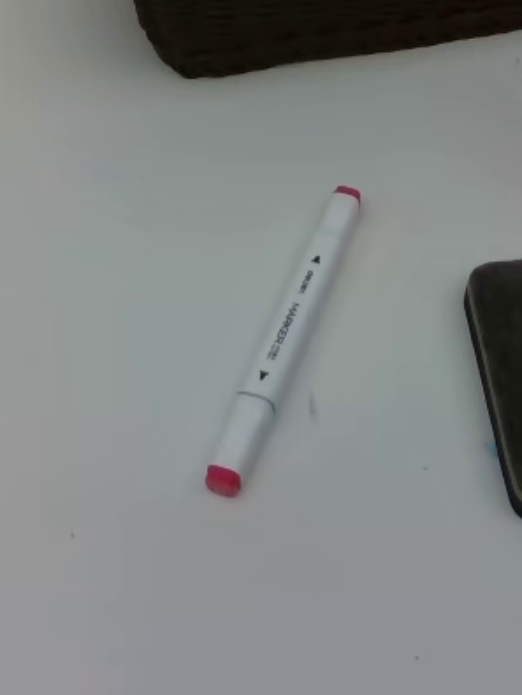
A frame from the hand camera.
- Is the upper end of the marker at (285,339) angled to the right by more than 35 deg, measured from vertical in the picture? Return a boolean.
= false
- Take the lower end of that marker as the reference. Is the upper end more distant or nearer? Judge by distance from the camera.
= more distant
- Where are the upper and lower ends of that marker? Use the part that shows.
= (352,187) and (217,493)
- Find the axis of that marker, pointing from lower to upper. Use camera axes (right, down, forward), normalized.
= [0.36, -0.79, 0.50]
